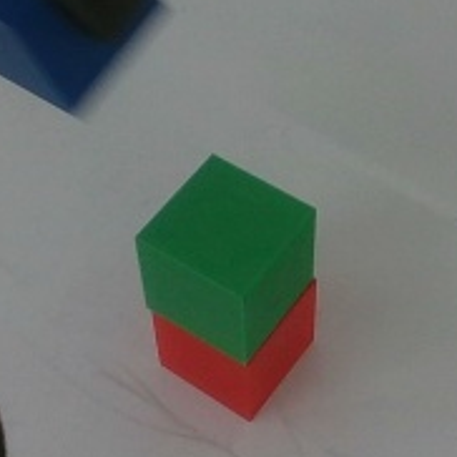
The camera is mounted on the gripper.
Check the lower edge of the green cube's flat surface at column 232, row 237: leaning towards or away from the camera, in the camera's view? towards the camera
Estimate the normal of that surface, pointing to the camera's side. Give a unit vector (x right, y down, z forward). x=-0.03, y=-0.53, z=-0.84
